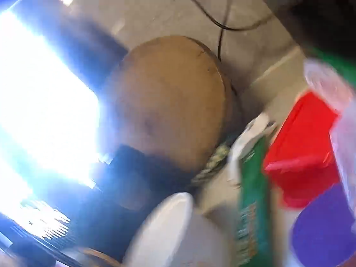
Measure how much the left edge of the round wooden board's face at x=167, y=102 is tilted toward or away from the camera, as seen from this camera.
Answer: Away from the camera by 29°
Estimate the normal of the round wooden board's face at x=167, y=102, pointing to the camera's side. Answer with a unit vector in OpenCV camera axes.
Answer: (-0.44, 0.15, -0.88)
